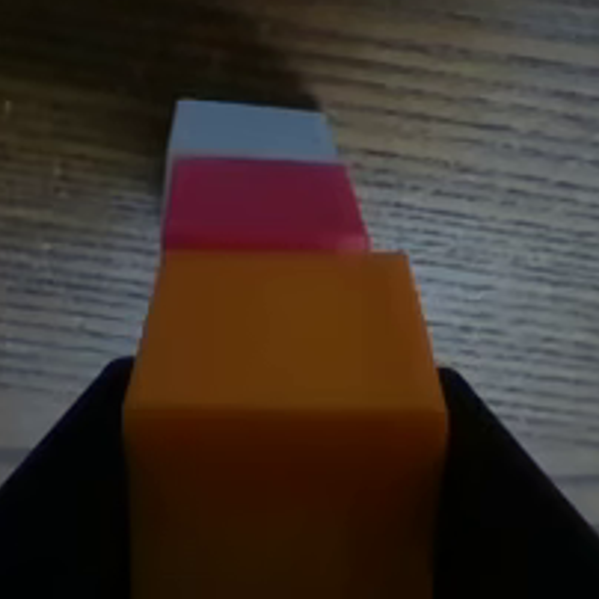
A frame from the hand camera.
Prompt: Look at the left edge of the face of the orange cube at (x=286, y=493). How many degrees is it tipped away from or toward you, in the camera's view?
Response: 4° toward

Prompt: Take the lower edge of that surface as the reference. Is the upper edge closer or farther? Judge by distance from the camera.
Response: closer

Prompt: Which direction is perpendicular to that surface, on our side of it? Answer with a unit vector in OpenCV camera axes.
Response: (0.08, 0.40, -0.91)

